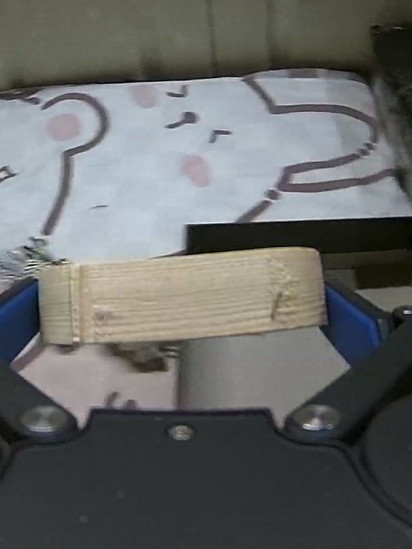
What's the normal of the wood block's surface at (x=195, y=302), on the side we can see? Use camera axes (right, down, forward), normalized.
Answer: [0.09, -0.06, -0.99]
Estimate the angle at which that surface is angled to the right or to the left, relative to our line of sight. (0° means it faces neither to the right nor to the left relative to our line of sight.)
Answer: 4 degrees to the right
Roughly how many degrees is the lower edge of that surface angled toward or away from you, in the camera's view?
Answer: 0 degrees
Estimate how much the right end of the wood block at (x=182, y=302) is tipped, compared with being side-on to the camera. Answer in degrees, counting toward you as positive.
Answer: -2
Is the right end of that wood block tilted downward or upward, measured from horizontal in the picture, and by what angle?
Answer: 6 degrees upward
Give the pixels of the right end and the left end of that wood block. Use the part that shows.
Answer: (x=324, y=283) and (x=39, y=311)
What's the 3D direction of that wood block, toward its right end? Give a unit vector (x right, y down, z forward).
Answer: [0.99, -0.10, 0.09]
